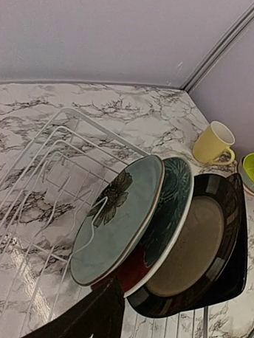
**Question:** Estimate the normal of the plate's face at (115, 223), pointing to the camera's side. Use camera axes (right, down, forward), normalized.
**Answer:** x=-0.75, y=-0.60, z=-0.29

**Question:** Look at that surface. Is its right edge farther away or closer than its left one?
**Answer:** closer

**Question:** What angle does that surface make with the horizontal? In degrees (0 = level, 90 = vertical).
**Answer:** 75°

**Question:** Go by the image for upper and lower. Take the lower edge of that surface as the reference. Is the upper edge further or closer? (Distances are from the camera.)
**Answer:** further

